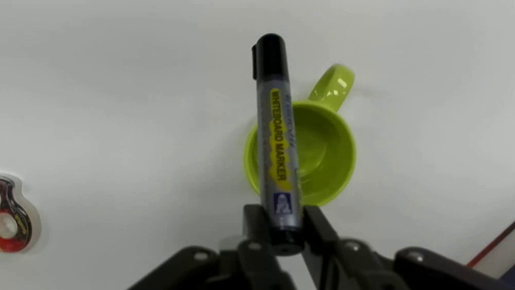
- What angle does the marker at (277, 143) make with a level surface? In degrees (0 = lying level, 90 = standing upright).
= 43 degrees.
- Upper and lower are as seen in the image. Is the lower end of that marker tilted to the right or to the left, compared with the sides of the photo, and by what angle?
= 5 degrees right.
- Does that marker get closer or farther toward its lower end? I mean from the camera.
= Closer.
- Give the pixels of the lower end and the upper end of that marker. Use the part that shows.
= (287, 246) and (267, 34)
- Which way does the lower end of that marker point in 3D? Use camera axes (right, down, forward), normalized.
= x=0.06, y=0.82, z=-0.57
